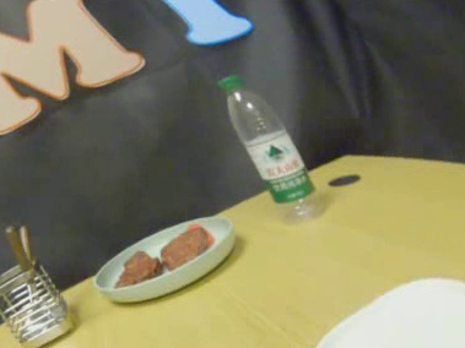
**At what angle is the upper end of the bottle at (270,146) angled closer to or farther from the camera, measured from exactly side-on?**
farther by 3°

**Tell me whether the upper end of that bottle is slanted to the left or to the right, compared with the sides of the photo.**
left

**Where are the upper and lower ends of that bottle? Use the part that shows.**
(226,77) and (306,219)

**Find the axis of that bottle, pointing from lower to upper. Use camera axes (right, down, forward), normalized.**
x=-0.40, y=-0.92, z=0.02

